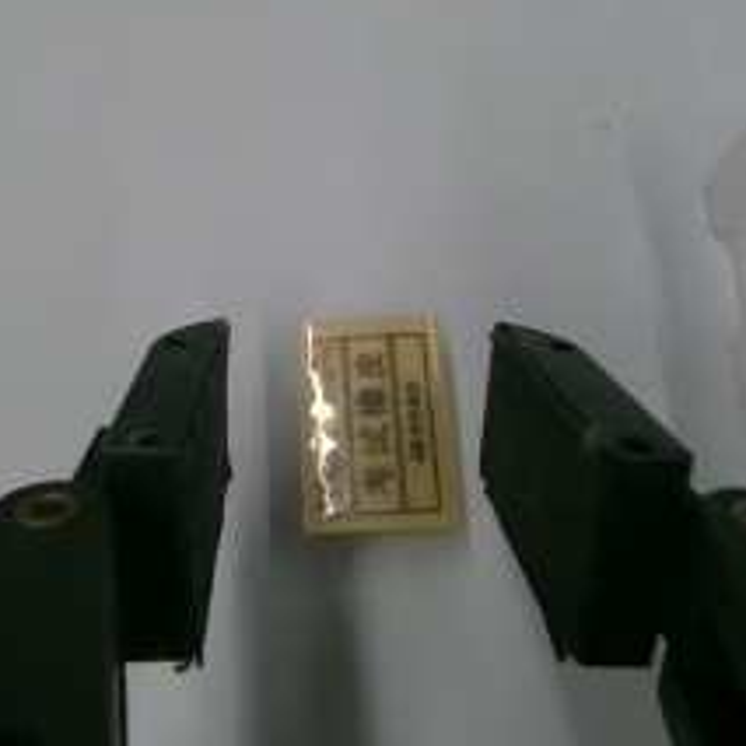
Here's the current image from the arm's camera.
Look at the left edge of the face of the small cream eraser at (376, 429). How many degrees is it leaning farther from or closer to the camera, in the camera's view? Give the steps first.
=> Normal (right, down, forward): x=0.01, y=-0.25, z=-0.97
Result: Closer by 1°
